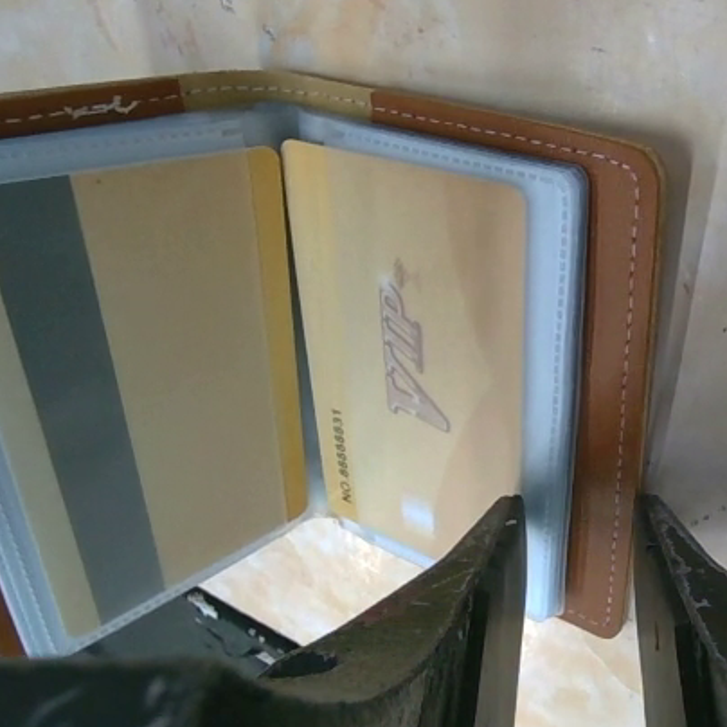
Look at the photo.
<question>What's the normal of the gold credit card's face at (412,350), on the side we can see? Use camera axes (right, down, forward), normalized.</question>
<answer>x=-0.66, y=0.39, z=-0.64</answer>
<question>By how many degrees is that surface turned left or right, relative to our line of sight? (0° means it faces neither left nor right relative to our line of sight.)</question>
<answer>left by 42°</answer>
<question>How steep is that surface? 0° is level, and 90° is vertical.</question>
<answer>1°</answer>
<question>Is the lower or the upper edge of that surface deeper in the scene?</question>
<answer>the lower edge</answer>
